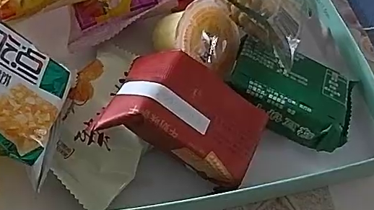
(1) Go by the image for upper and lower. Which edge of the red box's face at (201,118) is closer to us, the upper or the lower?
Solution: Lower
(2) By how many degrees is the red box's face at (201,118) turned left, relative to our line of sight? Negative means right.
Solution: -34
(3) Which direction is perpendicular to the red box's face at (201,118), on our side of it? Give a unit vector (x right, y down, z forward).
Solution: (0.52, -0.20, -0.83)
